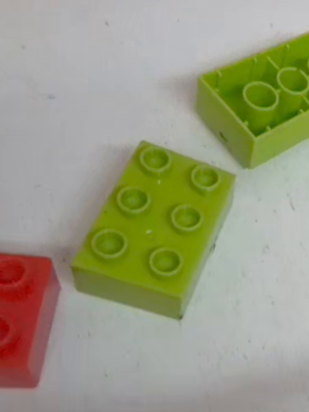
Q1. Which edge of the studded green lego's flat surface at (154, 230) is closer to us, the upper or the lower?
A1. lower

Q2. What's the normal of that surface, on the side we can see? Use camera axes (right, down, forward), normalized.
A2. [-0.02, -0.52, -0.85]

